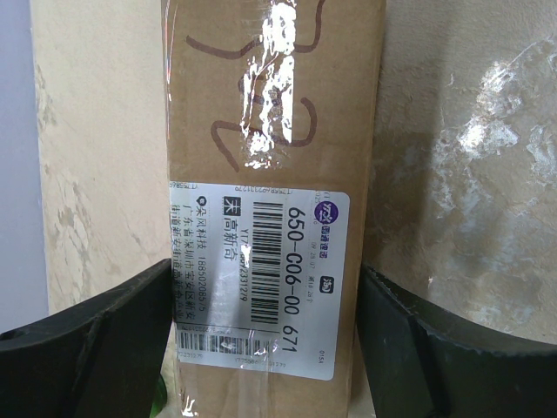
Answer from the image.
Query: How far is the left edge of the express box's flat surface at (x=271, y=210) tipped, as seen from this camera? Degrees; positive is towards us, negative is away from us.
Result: -8
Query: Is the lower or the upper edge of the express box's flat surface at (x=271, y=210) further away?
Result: The lower edge
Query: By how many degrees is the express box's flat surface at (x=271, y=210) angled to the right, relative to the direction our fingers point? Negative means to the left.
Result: -8
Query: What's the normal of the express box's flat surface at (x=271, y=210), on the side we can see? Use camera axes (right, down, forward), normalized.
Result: (-0.11, 0.19, -0.98)
